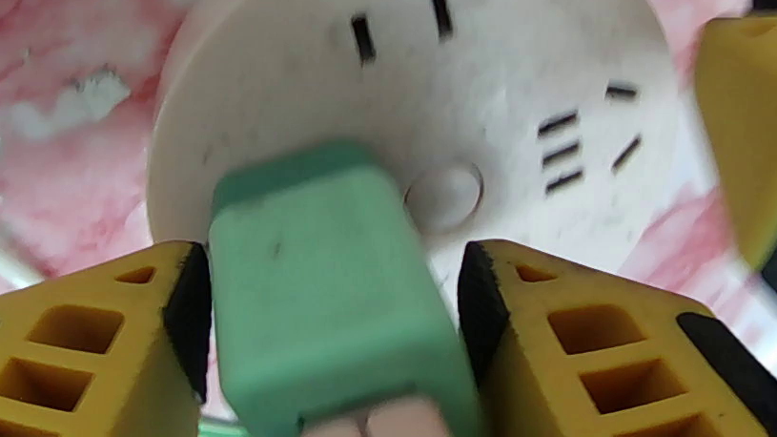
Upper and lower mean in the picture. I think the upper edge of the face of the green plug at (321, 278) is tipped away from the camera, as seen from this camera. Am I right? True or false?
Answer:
True.
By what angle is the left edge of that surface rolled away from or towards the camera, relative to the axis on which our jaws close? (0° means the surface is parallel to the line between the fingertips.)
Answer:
Away by 6 degrees.
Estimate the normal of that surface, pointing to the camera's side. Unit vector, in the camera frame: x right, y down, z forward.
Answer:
(-0.06, -0.80, -0.60)
